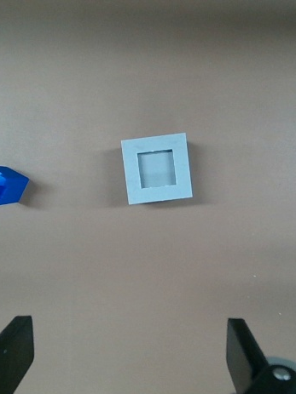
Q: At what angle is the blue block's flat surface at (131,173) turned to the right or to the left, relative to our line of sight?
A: 5° left
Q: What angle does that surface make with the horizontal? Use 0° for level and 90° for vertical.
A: 1°
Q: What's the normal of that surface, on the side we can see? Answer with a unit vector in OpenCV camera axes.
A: [-0.04, 0.04, -1.00]
